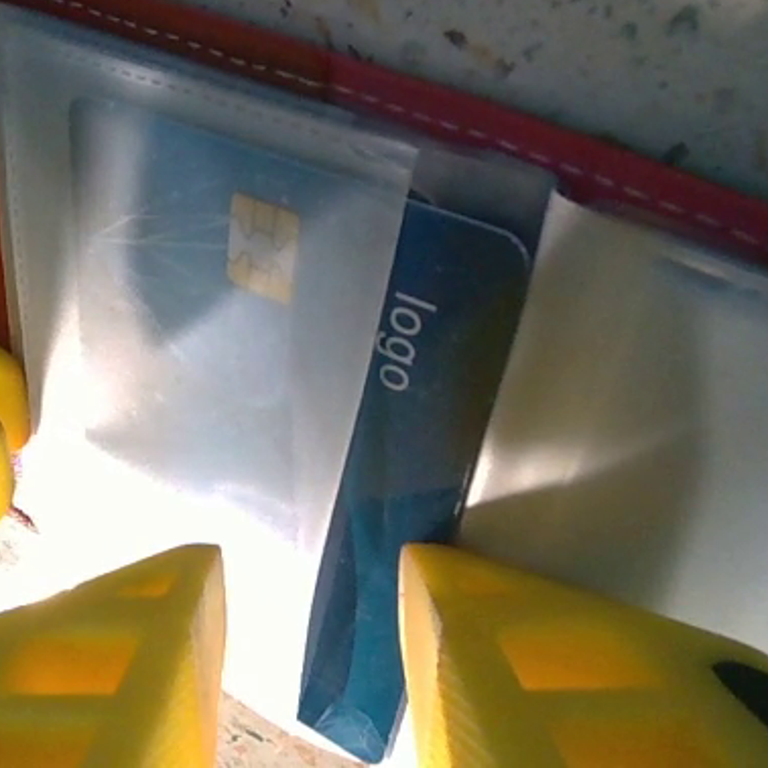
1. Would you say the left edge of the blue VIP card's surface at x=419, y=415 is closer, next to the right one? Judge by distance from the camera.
nope
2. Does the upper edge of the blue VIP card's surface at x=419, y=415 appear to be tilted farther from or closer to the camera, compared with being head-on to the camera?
closer
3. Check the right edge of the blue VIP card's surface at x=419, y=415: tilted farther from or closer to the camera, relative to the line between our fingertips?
closer
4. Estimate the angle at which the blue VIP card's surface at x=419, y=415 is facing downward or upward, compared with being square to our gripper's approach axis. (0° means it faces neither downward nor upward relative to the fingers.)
0 degrees
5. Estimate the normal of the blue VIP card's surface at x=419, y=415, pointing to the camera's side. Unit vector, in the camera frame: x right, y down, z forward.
(-0.43, 0.48, -0.76)
